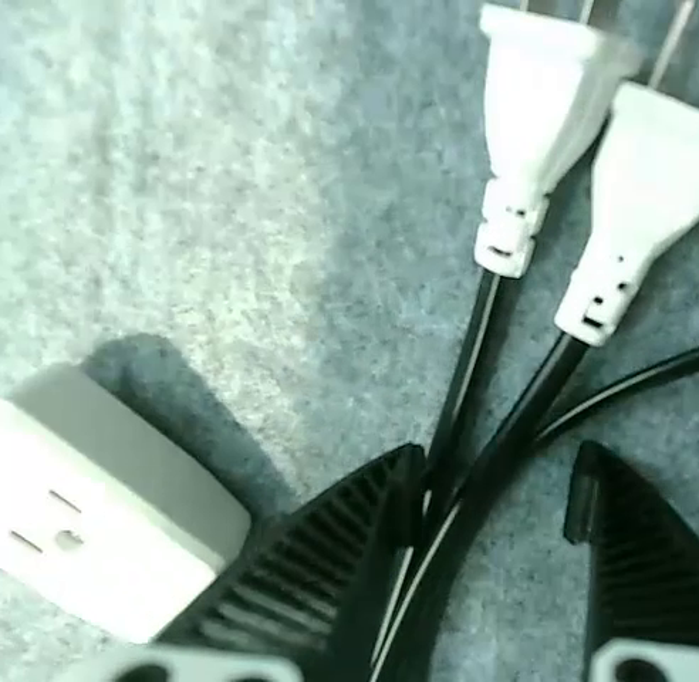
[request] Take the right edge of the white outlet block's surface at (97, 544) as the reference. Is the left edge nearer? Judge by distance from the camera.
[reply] no
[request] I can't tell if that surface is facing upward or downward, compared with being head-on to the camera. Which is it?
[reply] down
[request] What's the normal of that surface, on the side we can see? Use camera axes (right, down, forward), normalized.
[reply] x=-0.21, y=0.27, z=-0.94
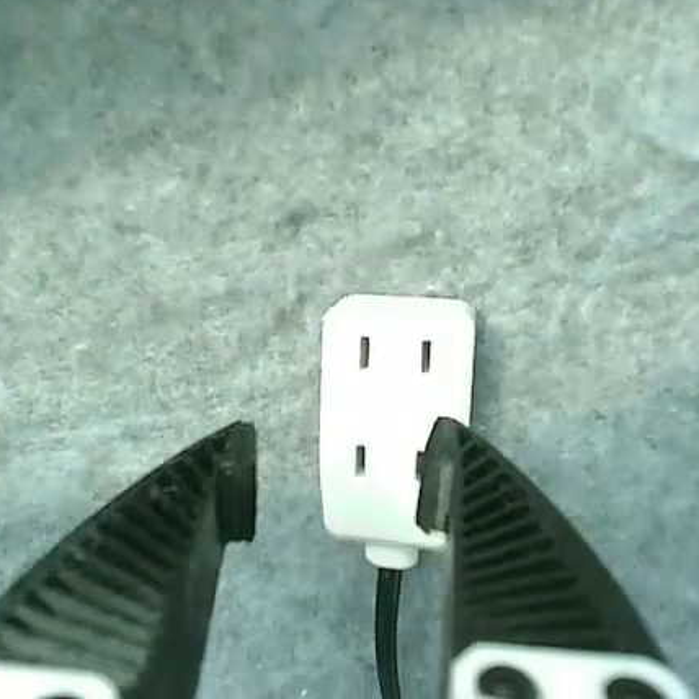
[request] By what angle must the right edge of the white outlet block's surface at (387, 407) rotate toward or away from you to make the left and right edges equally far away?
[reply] turn it away from me by 7 degrees
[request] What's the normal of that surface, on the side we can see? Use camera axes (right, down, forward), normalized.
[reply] x=-0.17, y=0.16, z=-0.97
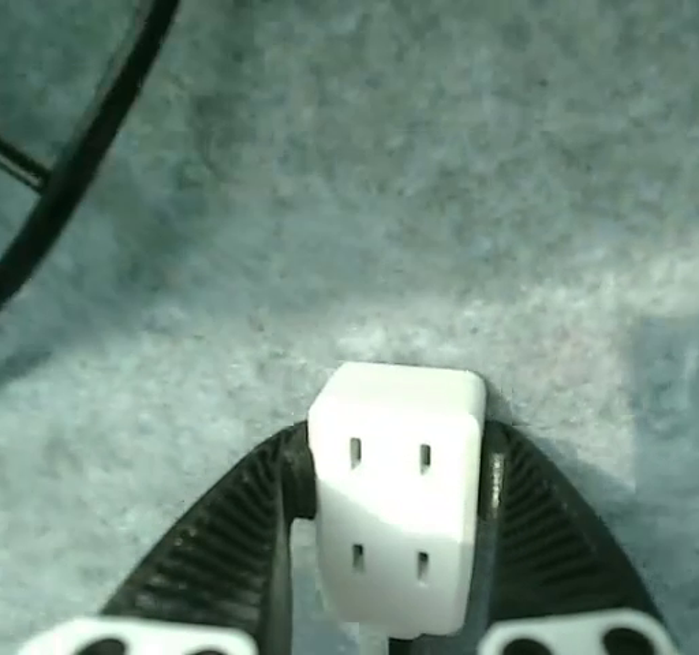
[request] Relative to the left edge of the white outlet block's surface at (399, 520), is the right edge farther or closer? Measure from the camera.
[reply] closer
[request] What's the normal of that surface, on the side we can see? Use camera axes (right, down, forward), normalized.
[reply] x=-0.23, y=0.35, z=-0.91
